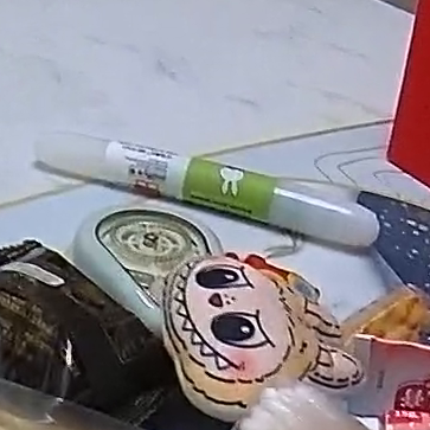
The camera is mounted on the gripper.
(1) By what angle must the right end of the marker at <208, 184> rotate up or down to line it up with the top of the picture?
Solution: Turn it up by 14 degrees.
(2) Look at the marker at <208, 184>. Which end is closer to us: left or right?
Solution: Right.
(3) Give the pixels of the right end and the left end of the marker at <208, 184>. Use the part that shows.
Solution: <378, 231> and <35, 148>
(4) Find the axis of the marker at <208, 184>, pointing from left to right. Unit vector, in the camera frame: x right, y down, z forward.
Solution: (0.97, 0.23, -0.13)
